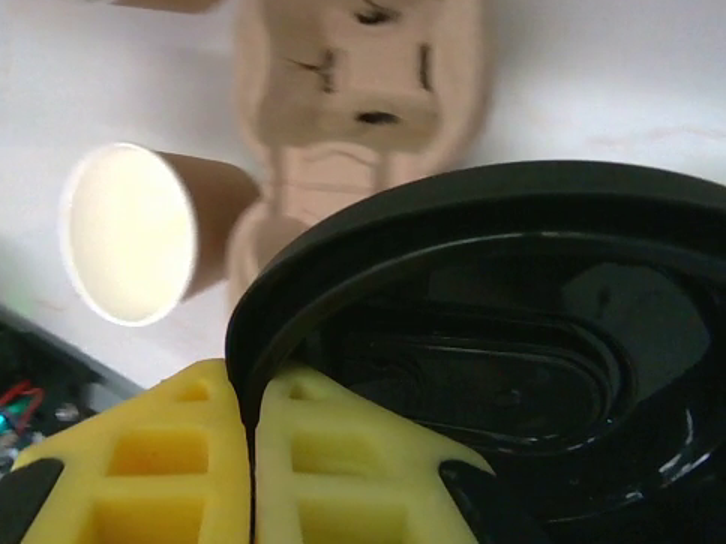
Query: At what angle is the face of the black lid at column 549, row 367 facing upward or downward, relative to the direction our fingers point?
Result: 0 degrees
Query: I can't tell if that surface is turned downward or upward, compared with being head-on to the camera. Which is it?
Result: downward
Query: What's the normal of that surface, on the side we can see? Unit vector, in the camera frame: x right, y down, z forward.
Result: x=-0.02, y=0.56, z=-0.83
